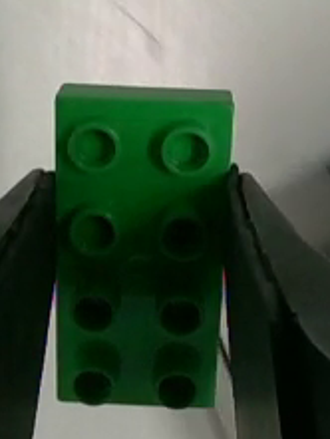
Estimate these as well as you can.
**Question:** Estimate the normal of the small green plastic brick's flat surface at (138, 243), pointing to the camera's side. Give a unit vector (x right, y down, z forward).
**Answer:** x=0.04, y=0.37, z=-0.93

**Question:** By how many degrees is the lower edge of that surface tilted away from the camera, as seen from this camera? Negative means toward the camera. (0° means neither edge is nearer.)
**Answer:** 23

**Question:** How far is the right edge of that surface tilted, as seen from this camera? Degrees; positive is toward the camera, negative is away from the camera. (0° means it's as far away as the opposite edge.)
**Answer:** 0

